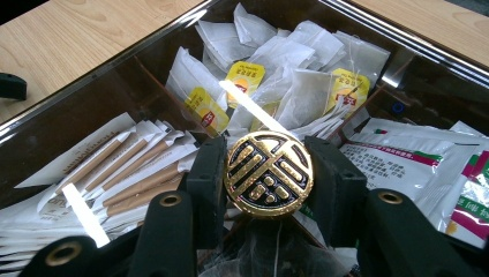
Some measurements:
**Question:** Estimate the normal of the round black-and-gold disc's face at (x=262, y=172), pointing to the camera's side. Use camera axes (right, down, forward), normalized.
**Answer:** x=-0.09, y=-0.40, z=-0.91

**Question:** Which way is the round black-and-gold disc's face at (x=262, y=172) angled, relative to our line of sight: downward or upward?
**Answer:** Up.

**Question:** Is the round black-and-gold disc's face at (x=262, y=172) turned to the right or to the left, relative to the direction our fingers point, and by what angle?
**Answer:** Left by 8 degrees.

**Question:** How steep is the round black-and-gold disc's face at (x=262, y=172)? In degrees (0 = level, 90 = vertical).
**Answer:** 5 degrees.

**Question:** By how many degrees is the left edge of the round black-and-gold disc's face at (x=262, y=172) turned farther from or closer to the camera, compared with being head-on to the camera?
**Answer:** Farther by 2 degrees.

